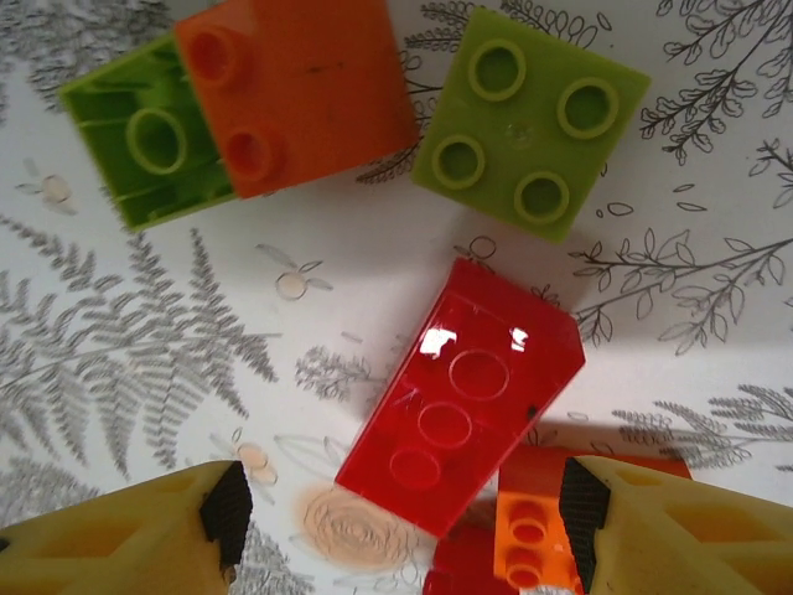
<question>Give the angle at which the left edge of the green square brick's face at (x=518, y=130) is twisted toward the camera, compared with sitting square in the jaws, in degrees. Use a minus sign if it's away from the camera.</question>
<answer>-14</answer>
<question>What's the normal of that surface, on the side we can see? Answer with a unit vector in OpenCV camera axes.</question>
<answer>x=-0.24, y=0.39, z=-0.89</answer>
